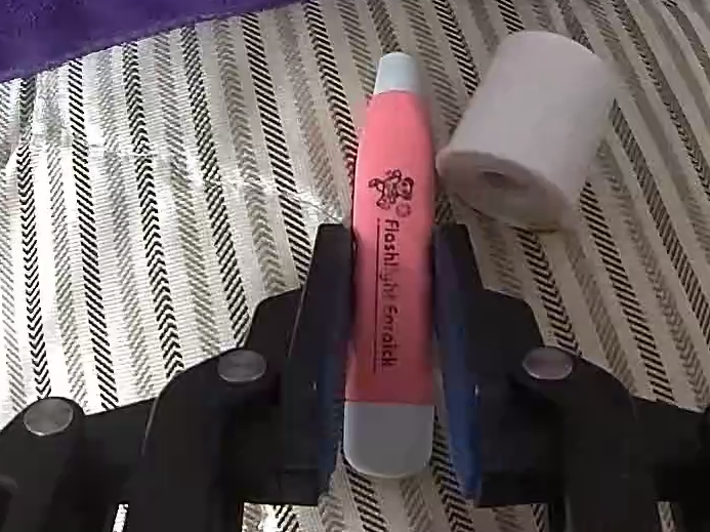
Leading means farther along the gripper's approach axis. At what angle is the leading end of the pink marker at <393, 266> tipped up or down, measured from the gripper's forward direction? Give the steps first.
Ends: upper <395, 52>; lower <391, 477>
Axis, lower to upper (right, down, forward): (0.03, -0.97, 0.22)
Fingers: (0.04, -0.53, 0.85)
Result: up by 45 degrees
